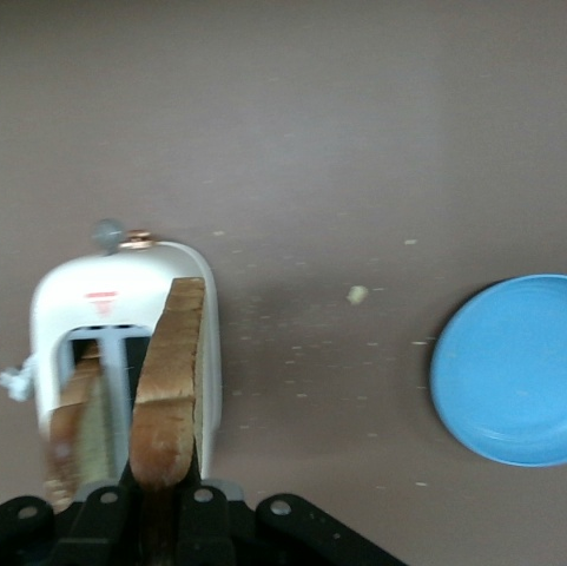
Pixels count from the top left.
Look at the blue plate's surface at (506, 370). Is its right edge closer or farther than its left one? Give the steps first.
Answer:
Normal (right, down, forward): (0.11, 0.13, -0.98)
Result: farther
